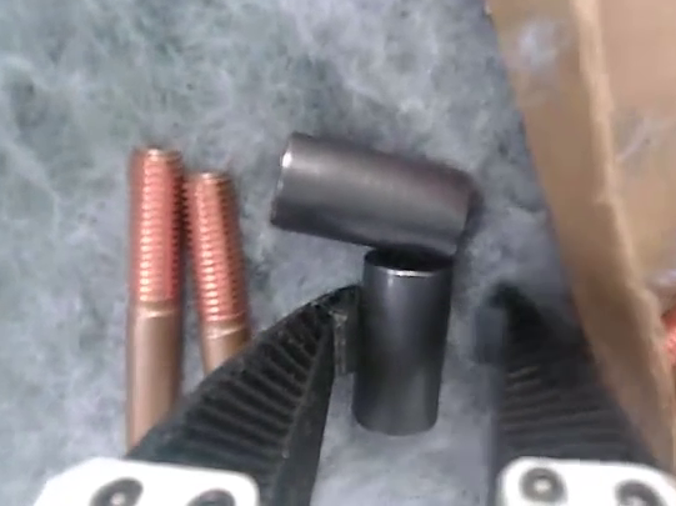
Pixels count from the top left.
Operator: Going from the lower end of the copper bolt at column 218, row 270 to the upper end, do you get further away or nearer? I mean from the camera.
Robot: nearer
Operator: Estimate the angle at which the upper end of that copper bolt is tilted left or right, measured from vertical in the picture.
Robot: left by 5°
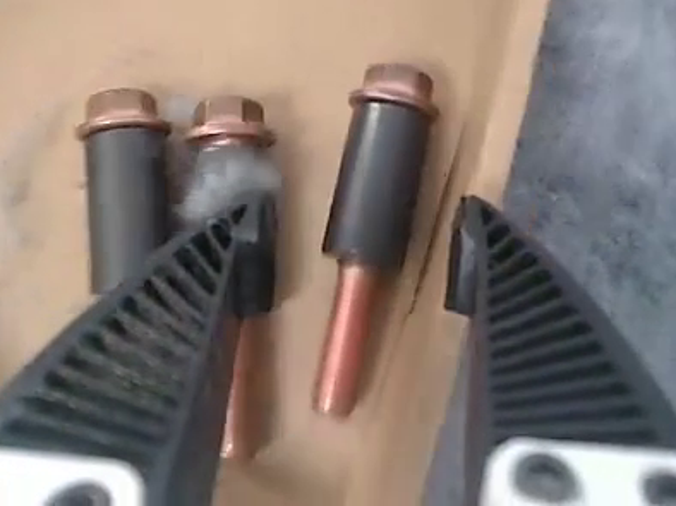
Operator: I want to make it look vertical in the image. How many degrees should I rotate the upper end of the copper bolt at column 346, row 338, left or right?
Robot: turn it left by 11°
